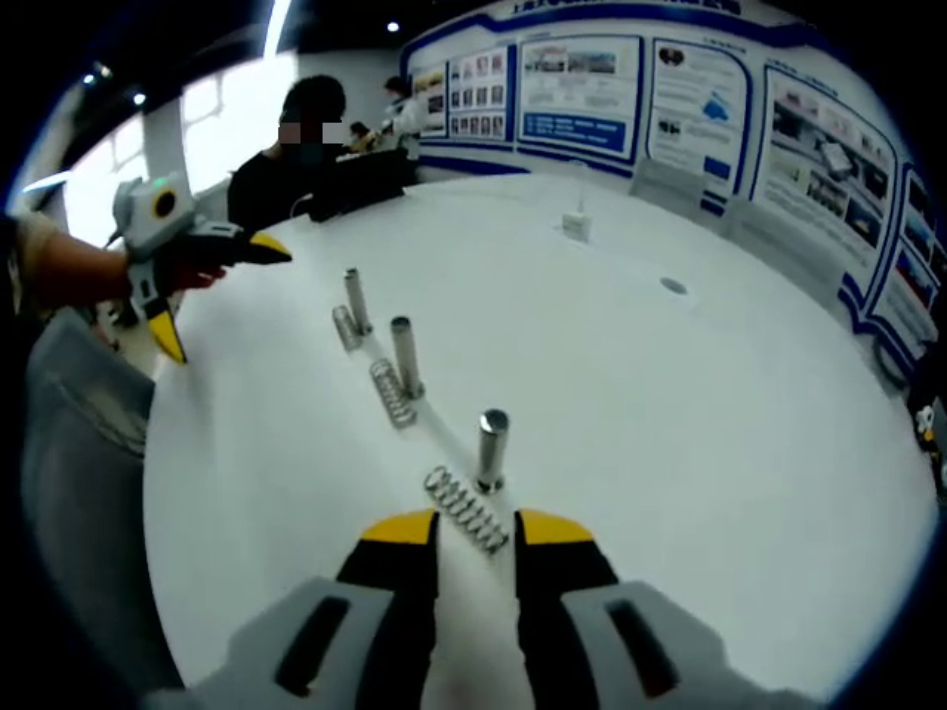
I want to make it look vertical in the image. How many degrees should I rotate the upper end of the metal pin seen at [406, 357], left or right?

turn it 10° right

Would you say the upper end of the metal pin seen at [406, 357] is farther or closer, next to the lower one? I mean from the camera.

closer

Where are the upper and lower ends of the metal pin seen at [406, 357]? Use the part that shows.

[399, 316] and [414, 399]

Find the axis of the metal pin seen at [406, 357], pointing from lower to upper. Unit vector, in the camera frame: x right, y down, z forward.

x=0.01, y=-0.75, z=-0.66

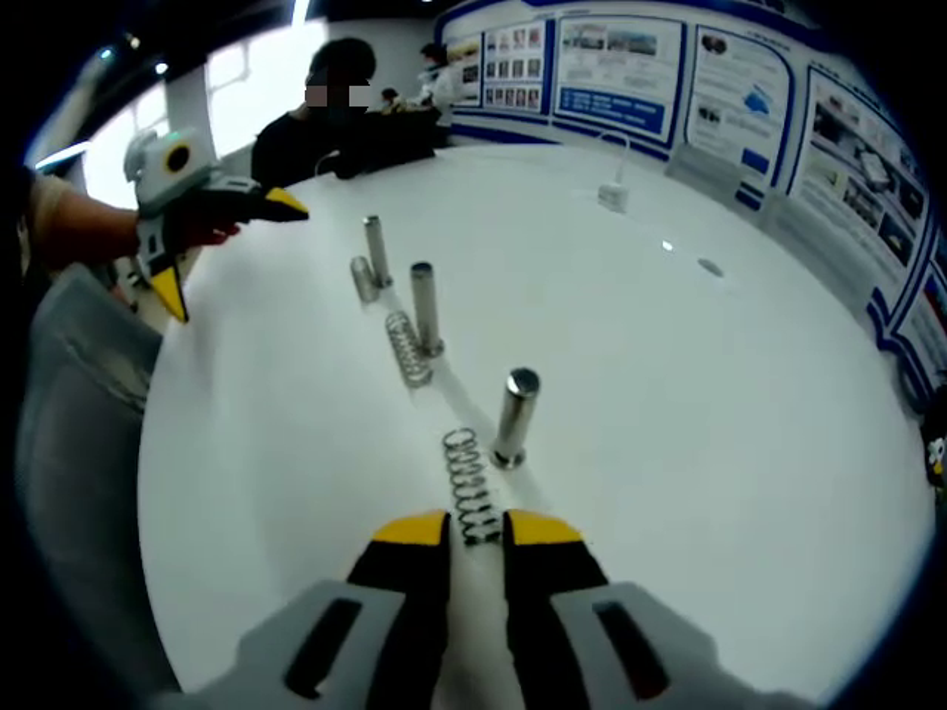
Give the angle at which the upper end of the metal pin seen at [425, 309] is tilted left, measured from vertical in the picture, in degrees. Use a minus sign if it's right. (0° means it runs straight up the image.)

7

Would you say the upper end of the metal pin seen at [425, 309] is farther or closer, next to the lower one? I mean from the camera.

closer

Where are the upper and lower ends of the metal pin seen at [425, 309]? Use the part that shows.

[420, 262] and [432, 357]

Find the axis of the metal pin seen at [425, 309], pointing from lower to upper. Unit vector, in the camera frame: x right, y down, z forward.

x=0.01, y=-0.68, z=-0.74

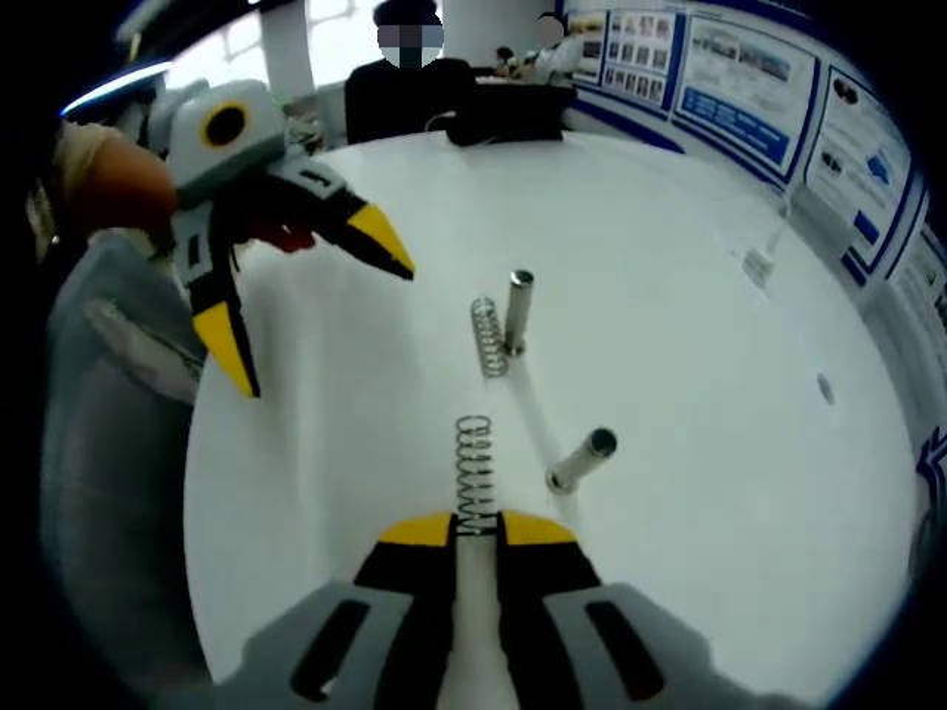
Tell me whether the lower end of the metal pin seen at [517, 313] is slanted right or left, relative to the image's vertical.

left

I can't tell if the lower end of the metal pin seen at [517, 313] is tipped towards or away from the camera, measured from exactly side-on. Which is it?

away from the camera

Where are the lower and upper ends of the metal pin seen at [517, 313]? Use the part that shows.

[511, 356] and [523, 270]

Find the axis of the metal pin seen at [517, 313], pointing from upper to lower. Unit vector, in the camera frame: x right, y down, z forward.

x=0.01, y=0.57, z=0.82

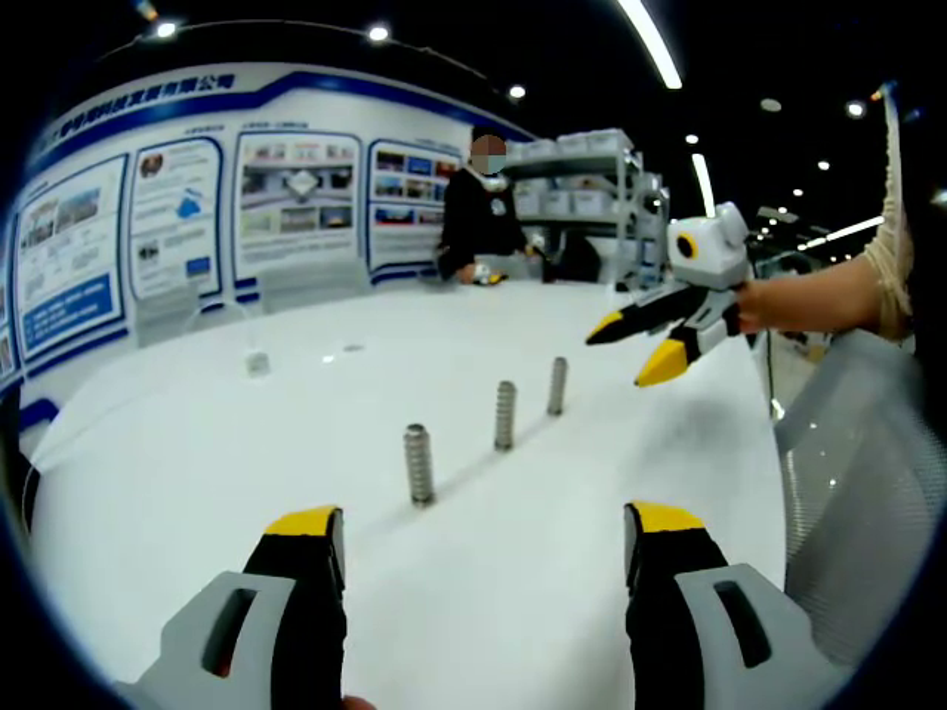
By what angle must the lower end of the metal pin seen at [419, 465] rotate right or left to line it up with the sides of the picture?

turn it 7° left

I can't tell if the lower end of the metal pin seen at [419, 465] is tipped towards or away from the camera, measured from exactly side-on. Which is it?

away from the camera

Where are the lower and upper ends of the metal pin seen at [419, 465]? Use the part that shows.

[424, 506] and [414, 423]

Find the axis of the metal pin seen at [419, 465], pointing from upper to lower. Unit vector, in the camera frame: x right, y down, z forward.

x=-0.01, y=0.94, z=0.34

